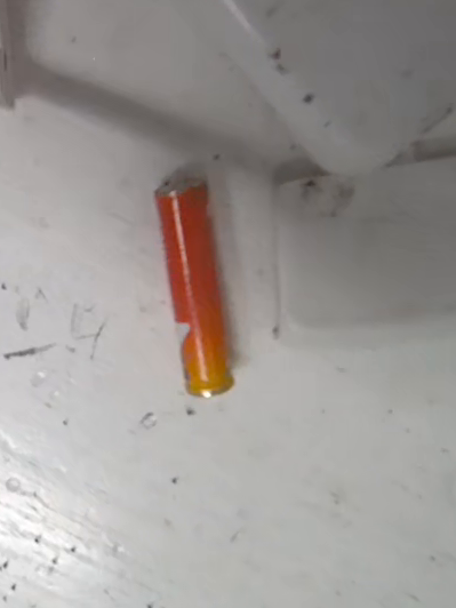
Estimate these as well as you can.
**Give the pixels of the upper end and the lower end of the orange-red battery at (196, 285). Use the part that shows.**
(177, 172) and (213, 396)

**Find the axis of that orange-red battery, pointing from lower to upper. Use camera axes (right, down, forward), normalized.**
(-0.16, -0.95, -0.26)

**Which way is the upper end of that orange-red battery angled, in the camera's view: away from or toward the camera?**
toward

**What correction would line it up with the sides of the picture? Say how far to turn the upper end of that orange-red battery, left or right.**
turn it right by 9 degrees

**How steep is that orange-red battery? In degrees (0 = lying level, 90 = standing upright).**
1 degree

